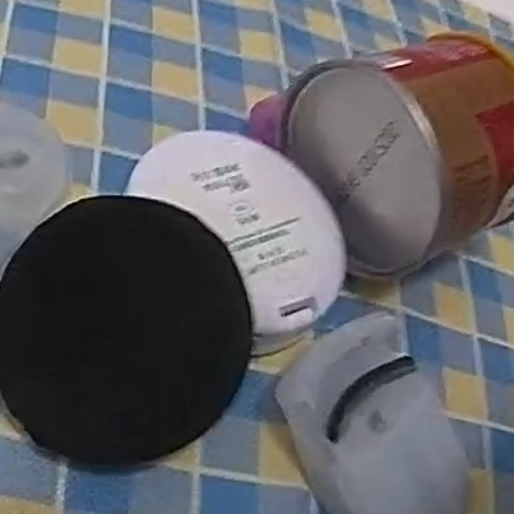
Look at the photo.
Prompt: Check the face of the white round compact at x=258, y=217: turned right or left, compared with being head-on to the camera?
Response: right

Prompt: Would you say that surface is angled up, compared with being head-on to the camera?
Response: yep

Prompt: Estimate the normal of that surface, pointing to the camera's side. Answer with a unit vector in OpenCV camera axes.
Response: x=0.42, y=-0.53, z=-0.74

